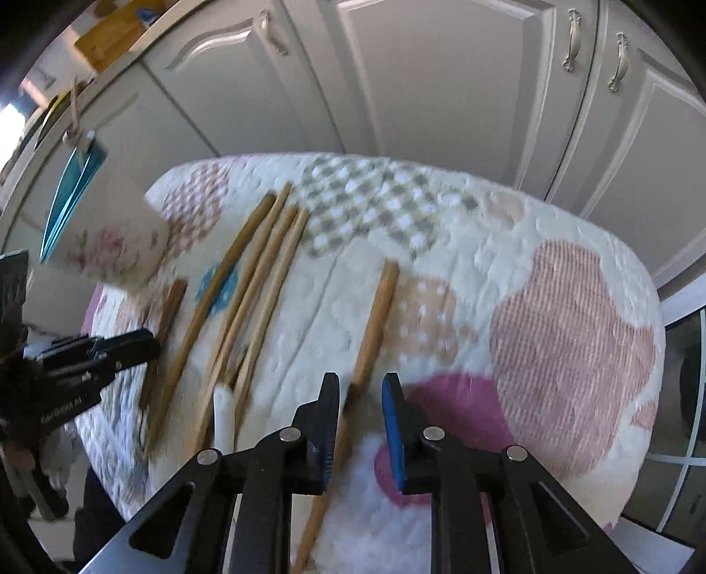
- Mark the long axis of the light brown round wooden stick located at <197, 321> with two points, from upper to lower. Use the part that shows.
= <272, 194> and <147, 460>
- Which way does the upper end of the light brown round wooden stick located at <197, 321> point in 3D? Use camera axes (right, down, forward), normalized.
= [0.45, -0.86, 0.23]
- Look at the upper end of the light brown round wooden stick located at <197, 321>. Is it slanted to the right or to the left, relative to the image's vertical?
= Right
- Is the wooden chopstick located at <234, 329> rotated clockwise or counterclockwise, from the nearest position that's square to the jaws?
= CW
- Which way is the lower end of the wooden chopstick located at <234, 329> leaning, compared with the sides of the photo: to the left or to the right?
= Left
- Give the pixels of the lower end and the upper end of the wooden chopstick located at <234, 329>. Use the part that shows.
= <189, 458> and <297, 207>
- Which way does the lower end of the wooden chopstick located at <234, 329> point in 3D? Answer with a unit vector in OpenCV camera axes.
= [-0.37, 0.88, -0.29]
